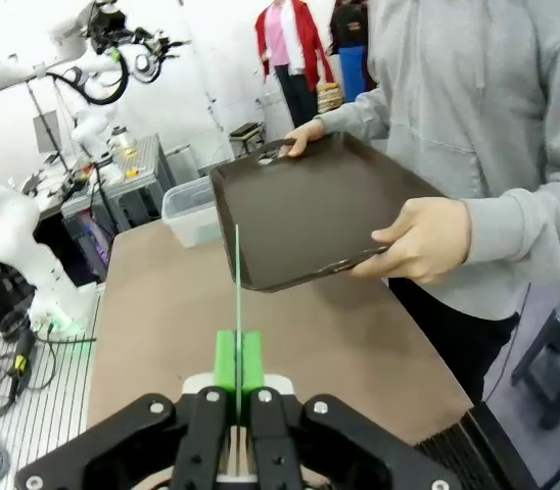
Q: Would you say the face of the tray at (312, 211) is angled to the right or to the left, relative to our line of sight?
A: Left
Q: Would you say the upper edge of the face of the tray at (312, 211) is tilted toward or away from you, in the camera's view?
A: Away
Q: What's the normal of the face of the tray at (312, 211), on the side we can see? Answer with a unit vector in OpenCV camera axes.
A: (-0.20, -0.79, -0.58)
